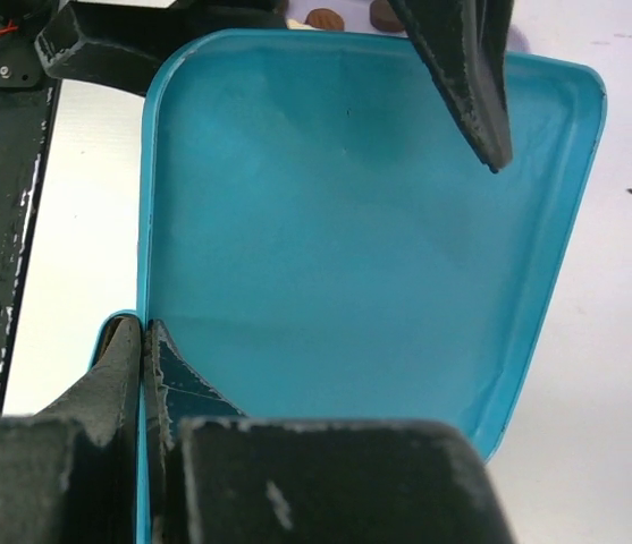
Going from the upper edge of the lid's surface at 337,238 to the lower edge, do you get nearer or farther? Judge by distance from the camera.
Farther

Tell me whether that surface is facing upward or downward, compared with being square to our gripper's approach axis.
Up

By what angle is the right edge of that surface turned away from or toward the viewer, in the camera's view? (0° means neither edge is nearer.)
Away by 38°

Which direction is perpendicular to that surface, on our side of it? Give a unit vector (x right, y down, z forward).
[0.56, 0.32, -0.76]

